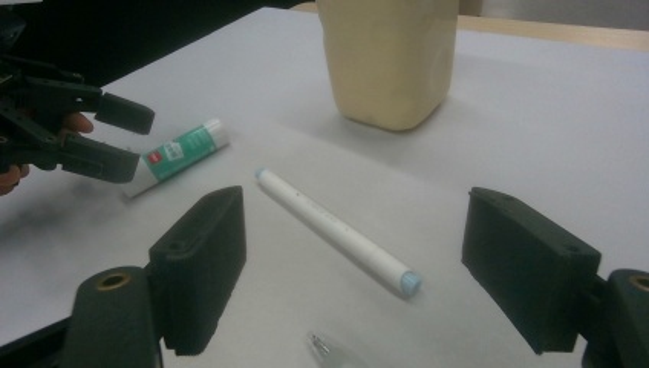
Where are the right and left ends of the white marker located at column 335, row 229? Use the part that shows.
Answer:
column 417, row 290 and column 257, row 171
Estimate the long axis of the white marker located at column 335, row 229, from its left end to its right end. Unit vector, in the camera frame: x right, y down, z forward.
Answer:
[0.67, 0.43, -0.60]
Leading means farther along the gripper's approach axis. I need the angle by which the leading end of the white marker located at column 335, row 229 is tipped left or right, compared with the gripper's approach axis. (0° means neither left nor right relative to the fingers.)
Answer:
44 degrees left
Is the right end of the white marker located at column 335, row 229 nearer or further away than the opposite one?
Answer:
nearer
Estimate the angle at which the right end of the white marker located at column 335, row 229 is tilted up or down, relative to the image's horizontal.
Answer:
36 degrees down
